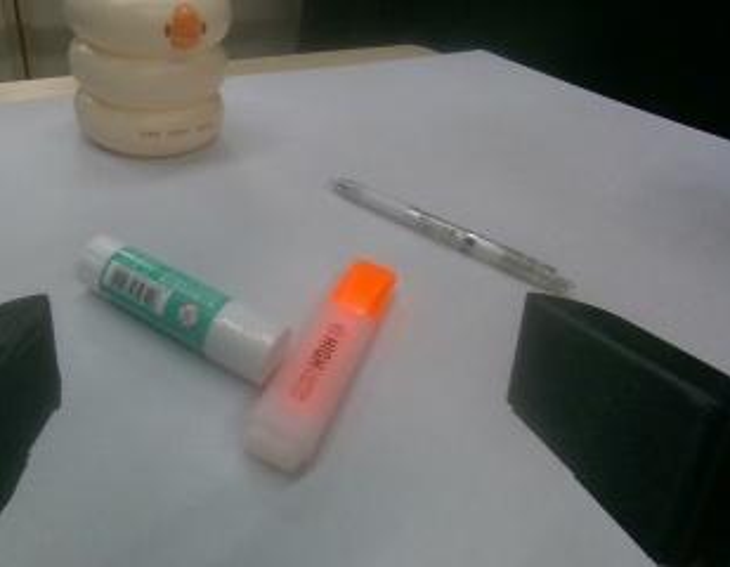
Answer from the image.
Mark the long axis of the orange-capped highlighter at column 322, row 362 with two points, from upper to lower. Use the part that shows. column 378, row 263 and column 265, row 461
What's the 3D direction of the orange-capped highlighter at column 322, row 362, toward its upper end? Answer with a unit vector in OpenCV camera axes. x=0.30, y=-0.55, z=0.78
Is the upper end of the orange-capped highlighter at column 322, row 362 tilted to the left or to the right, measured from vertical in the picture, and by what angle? Right by 30°
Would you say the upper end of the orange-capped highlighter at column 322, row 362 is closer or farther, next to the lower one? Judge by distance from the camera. Farther
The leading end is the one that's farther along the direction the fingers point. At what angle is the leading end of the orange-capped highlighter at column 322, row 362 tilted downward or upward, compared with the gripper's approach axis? Up by 21°
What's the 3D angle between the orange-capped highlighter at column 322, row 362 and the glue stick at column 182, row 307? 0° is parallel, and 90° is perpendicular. 88°
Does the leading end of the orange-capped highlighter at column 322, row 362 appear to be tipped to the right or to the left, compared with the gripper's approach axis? Right
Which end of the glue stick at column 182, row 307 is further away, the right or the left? Left
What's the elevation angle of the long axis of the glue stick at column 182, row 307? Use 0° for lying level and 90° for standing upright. 2°
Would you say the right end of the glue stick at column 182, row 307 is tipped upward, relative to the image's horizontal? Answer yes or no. No
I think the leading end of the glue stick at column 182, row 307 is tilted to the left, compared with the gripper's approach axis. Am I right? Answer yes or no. Yes
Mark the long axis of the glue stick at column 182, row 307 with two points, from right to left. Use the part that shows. column 281, row 359 and column 81, row 254
